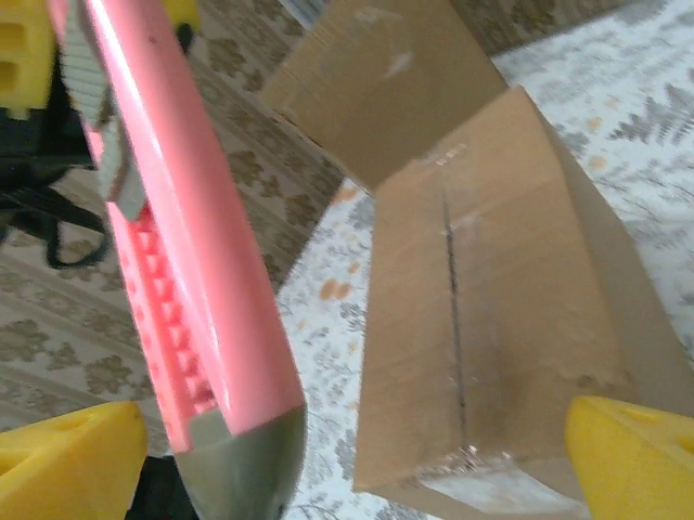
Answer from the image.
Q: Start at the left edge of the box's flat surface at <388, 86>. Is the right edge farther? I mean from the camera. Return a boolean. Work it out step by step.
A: Normal (right, down, forward): [0.40, 0.42, -0.82]
Result: true
